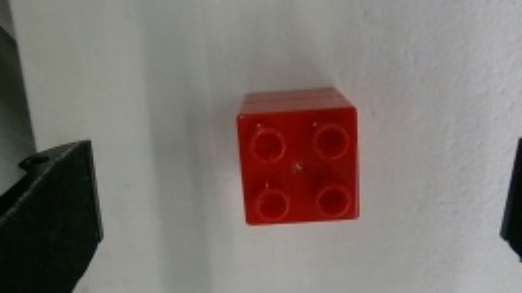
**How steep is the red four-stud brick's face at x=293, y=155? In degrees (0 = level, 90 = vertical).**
3 degrees

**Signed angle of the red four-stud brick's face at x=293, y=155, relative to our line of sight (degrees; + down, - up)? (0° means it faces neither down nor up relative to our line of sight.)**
14

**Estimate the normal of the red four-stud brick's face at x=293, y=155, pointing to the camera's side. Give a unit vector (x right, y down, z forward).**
[-0.01, 0.22, -0.98]

